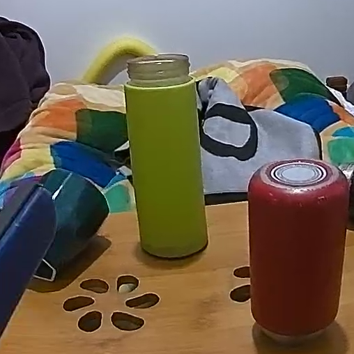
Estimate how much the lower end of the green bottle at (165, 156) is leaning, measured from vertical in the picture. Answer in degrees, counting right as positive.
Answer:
3
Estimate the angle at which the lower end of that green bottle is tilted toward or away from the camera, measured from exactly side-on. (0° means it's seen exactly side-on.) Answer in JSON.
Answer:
{"direction": "away", "degrees": 21}
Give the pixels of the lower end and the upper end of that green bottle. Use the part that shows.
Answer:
(172, 257) and (160, 54)
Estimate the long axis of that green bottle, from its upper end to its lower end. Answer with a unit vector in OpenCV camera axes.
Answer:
(0.05, 0.92, 0.39)
